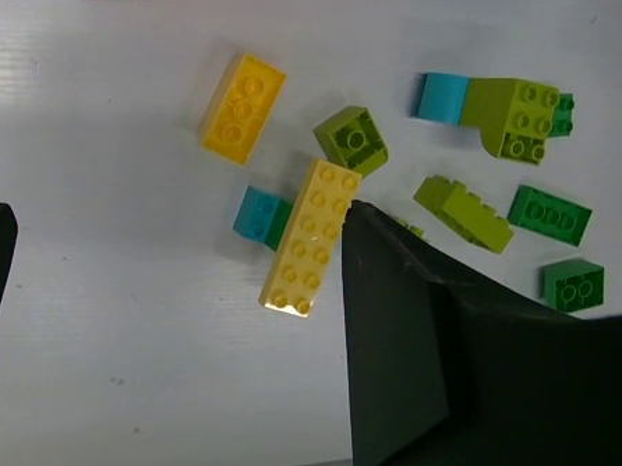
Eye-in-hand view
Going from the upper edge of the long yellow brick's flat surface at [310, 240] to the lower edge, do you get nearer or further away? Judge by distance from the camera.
Further away

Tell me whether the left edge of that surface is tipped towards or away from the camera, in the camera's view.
Towards

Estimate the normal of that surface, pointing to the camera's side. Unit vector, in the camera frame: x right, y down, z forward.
[0.40, 0.24, -0.89]

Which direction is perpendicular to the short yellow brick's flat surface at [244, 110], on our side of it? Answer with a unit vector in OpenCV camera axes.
[0.42, 0.25, -0.87]

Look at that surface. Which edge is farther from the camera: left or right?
Right

